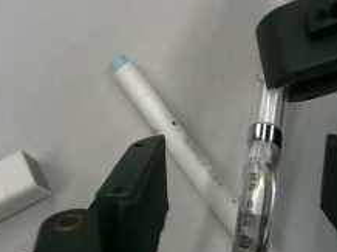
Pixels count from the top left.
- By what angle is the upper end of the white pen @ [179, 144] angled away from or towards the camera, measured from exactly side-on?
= Away from the camera by 18 degrees
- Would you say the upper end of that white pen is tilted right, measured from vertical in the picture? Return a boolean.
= False
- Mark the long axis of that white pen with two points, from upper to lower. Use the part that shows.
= [114, 58] and [242, 227]
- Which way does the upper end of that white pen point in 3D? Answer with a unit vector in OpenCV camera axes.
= x=-0.57, y=-0.75, z=0.35
